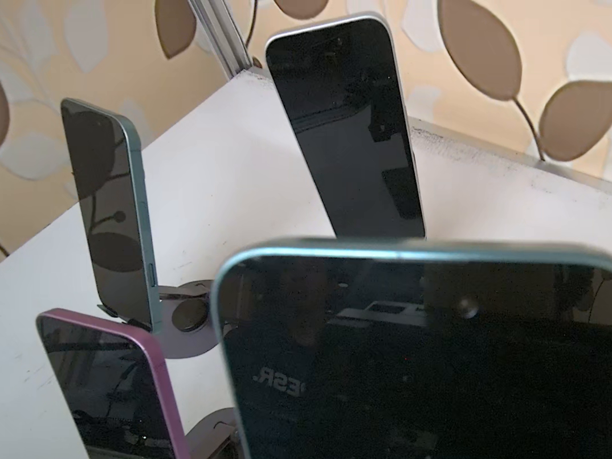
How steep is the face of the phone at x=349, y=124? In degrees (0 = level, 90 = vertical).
83°

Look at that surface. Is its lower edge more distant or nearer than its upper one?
more distant

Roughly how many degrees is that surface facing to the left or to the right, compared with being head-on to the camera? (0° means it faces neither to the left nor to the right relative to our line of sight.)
to the left by 3°

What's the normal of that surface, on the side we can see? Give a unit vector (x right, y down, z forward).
[-0.11, 0.63, -0.77]

